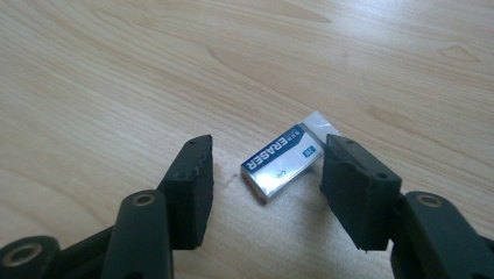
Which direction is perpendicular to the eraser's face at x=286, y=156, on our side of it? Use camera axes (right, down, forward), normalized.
[0.02, -0.40, -0.92]
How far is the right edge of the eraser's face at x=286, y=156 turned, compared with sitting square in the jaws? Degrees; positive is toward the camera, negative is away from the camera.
-1
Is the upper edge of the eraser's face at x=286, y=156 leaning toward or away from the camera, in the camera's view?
away
